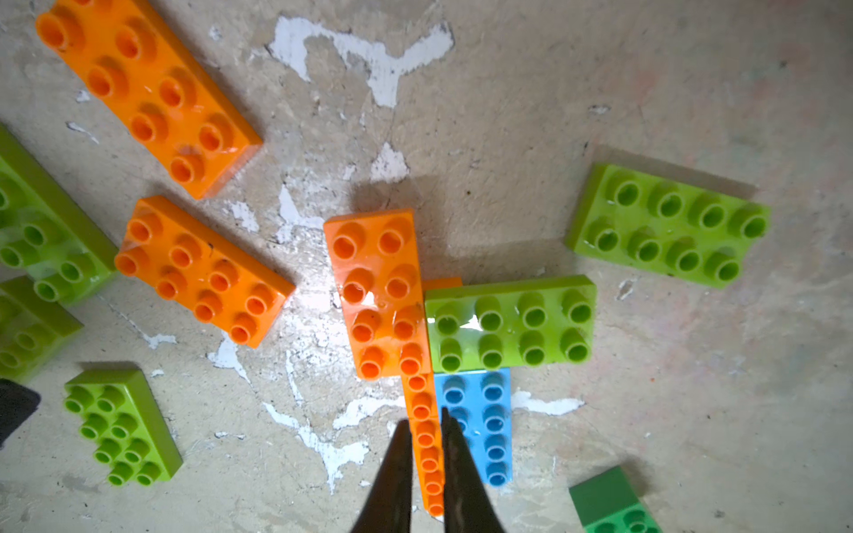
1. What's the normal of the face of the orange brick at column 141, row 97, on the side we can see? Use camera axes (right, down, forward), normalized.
x=-0.01, y=0.38, z=-0.93
